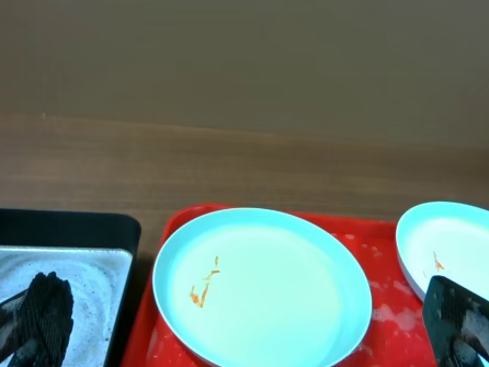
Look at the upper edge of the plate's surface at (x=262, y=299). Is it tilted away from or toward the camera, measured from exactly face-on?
Away.
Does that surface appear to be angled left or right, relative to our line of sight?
Right.
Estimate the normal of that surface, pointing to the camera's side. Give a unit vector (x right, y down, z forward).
(0.12, -0.84, -0.54)
